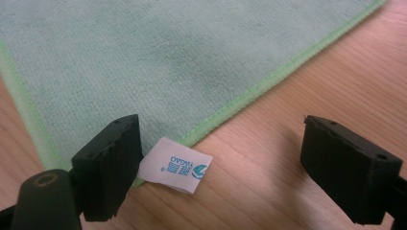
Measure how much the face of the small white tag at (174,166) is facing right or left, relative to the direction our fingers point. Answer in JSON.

{"direction": "right", "degrees": 2}

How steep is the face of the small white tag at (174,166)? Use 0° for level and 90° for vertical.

3 deg

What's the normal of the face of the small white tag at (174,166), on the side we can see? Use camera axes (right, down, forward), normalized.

(0.04, -0.31, -0.95)

